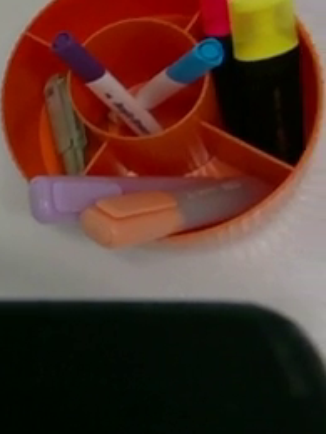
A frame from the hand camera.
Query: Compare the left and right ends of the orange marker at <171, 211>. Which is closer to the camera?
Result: left
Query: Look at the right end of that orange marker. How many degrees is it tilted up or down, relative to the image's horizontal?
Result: 12 deg up
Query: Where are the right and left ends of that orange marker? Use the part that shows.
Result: <269, 190> and <83, 230>
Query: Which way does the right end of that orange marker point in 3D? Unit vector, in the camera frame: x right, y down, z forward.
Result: (0.66, -0.19, 0.73)
